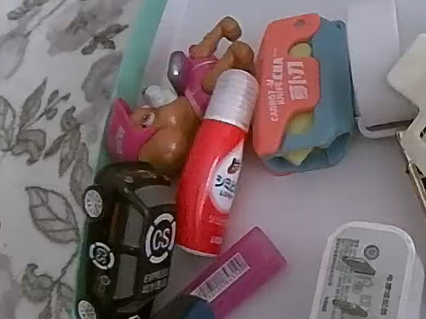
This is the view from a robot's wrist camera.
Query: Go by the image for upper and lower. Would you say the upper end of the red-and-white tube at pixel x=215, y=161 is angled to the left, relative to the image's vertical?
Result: No.
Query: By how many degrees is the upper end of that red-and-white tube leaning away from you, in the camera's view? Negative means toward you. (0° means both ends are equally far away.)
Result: 11
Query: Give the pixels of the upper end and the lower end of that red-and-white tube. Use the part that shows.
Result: x=241, y=70 and x=193, y=252
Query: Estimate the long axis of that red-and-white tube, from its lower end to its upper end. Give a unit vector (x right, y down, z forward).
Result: [0.26, -0.95, 0.18]
